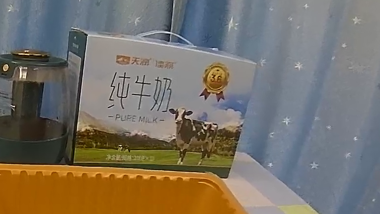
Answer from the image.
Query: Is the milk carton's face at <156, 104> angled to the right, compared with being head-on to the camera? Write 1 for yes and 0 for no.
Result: 1
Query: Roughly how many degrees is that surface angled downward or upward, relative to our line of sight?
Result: 15° down.
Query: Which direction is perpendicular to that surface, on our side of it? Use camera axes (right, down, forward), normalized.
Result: (0.46, 0.25, -0.85)
